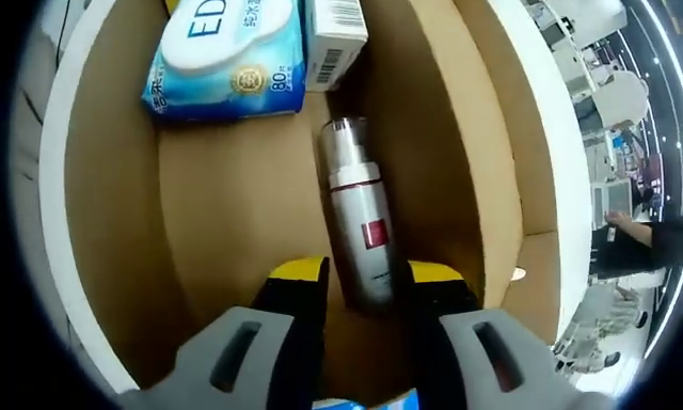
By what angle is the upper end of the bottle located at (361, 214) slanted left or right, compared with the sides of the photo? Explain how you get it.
Ends: upper (339, 119); lower (384, 309)
Result: Left by 13°

